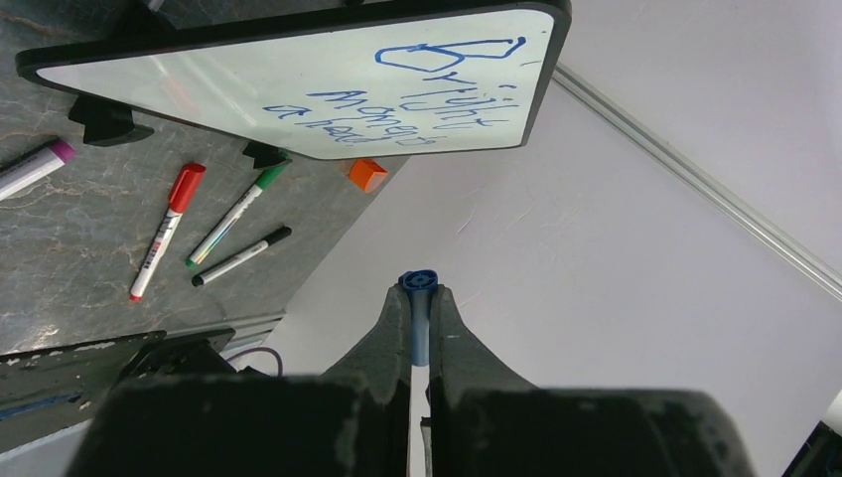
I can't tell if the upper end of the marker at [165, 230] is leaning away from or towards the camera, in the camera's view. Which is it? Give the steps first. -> Ends: upper [196, 163]; lower [134, 301]
Axis, lower to upper (right, down, forward): x=0.56, y=-0.74, z=-0.37
Result: Towards the camera
